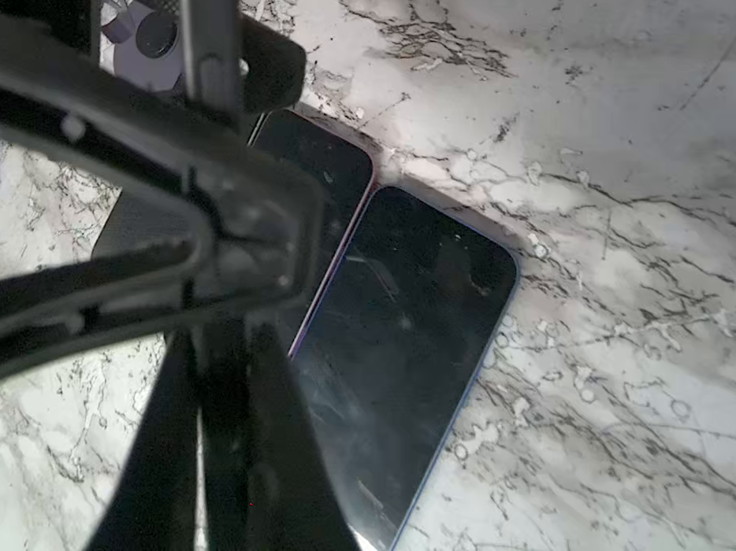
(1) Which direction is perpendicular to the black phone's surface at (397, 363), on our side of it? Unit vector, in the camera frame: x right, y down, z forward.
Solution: x=-0.27, y=-0.01, z=-0.96
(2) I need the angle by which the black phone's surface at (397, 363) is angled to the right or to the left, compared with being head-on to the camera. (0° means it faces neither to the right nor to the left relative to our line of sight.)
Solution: left by 14°
